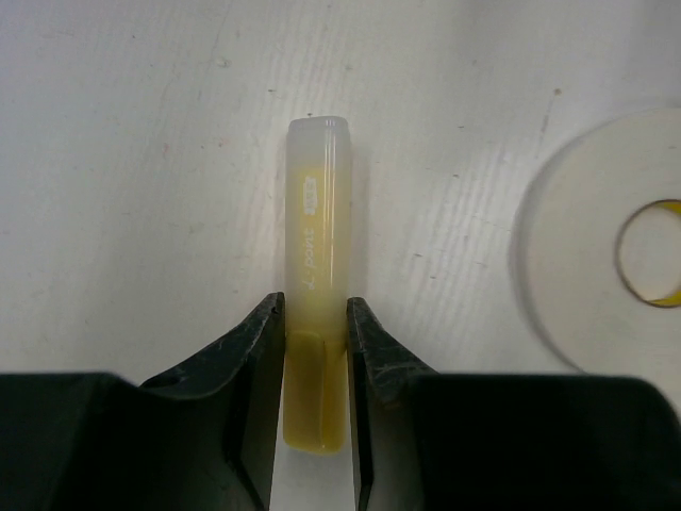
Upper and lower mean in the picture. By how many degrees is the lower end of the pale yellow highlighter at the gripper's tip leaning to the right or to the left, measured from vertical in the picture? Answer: left by 1 degree
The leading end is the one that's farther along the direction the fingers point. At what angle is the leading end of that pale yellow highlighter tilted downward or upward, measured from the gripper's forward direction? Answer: up by 37 degrees
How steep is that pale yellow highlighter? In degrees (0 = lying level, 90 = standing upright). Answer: 4 degrees
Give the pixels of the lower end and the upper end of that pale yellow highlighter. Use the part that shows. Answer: 311,454 and 318,116
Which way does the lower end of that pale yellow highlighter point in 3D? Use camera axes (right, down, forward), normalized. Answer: (-0.02, 1.00, -0.05)
